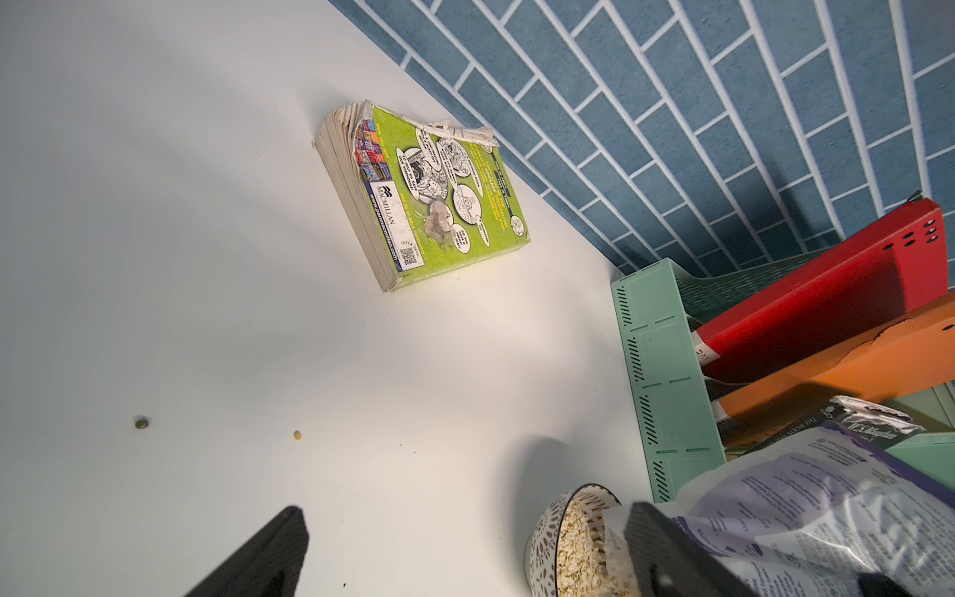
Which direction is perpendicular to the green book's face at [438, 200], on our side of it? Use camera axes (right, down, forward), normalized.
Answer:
[0.72, -0.25, -0.65]
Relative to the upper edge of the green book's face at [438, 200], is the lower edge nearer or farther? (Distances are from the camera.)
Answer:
nearer
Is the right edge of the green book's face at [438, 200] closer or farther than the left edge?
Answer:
farther
